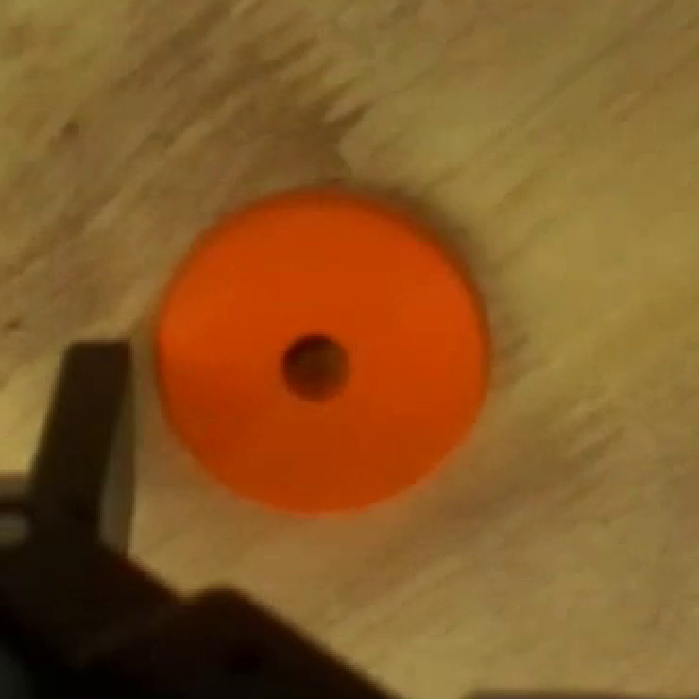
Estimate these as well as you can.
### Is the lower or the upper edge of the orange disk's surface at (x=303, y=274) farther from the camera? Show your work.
Normal (right, down, forward): (0.00, 0.32, -0.95)
Result: Lower

